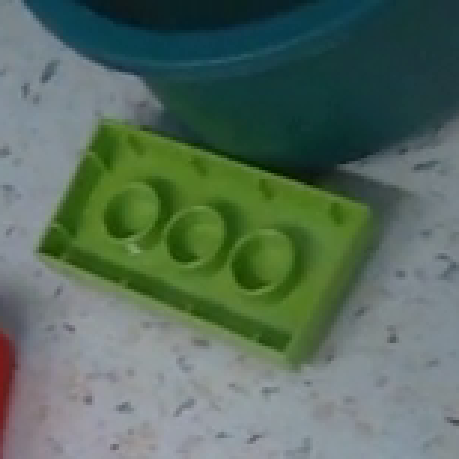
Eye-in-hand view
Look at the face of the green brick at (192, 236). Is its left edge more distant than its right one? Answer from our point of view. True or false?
true
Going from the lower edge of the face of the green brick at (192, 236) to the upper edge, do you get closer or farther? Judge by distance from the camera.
farther
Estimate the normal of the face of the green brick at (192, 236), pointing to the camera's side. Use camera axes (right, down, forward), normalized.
(-0.33, -0.37, -0.87)
